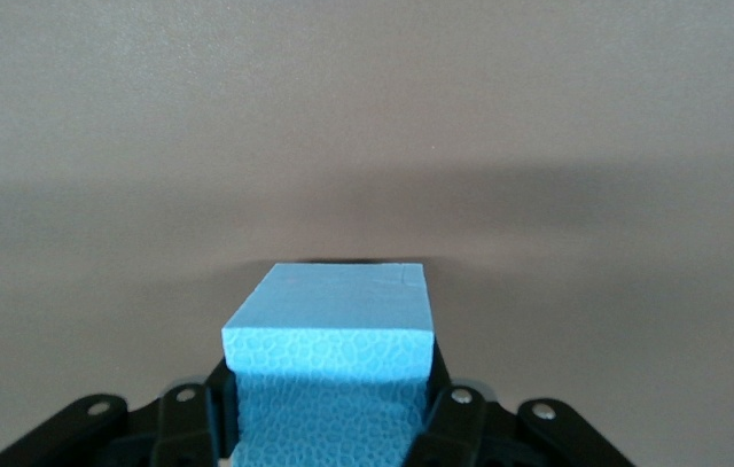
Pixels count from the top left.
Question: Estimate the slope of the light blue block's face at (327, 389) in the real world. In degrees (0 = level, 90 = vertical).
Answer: 4 deg

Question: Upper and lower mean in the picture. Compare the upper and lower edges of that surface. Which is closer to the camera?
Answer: upper

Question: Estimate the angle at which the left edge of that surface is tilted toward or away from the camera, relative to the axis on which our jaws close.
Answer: away by 1 deg

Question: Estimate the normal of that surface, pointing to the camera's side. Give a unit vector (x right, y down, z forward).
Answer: (-0.02, 0.18, -0.98)

